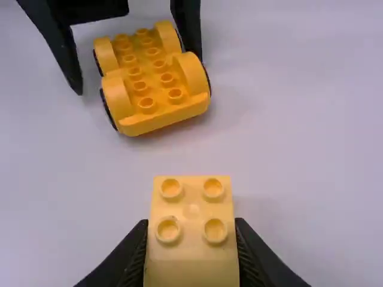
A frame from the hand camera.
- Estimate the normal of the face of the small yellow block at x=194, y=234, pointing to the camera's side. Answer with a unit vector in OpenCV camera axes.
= [-0.03, -0.64, -0.77]
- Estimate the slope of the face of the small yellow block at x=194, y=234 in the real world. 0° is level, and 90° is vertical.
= 5 deg
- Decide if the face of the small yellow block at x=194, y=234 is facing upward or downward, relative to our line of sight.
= upward
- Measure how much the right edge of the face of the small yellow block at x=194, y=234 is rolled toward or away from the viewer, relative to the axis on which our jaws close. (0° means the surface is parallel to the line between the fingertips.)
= toward the viewer by 1 deg
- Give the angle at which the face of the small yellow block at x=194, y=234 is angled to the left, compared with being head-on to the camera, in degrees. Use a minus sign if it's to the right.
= 1
